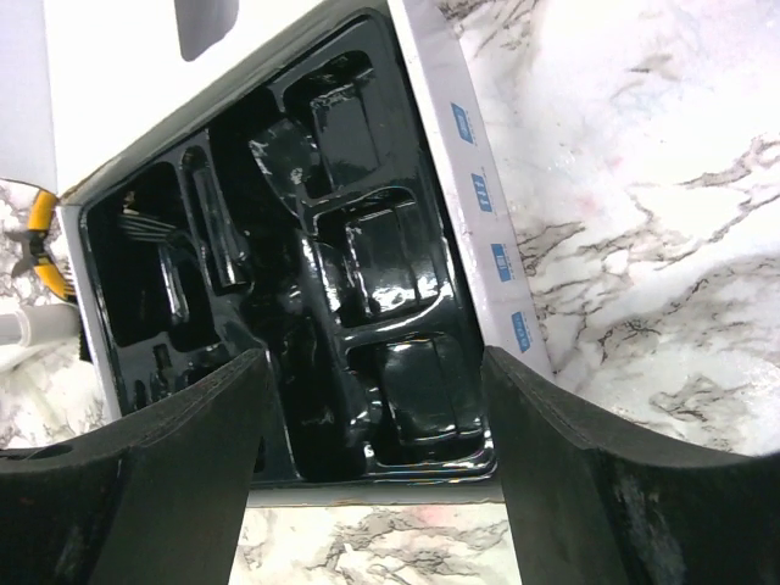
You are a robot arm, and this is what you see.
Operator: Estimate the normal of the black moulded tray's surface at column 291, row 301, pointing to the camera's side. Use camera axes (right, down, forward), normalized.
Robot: x=-0.46, y=0.06, z=-0.89
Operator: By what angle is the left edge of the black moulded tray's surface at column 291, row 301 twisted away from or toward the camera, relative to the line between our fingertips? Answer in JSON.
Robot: {"direction": "away", "degrees": 27}
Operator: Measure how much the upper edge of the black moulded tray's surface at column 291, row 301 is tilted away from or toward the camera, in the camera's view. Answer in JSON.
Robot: {"direction": "toward", "degrees": 5}
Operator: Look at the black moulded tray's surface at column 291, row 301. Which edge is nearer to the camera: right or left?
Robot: right
